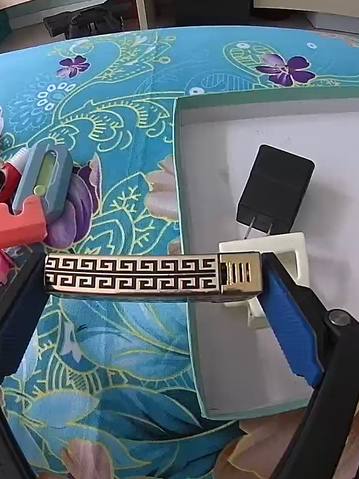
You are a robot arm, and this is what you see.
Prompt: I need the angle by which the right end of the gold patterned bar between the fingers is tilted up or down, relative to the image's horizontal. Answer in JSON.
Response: {"direction": "down", "degrees": 1}

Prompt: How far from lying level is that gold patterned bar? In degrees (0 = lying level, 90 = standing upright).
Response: 5 degrees

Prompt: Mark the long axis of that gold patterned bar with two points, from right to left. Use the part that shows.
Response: (261, 275) and (44, 273)

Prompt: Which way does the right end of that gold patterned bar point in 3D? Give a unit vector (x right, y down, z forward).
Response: [1.00, 0.00, 0.04]

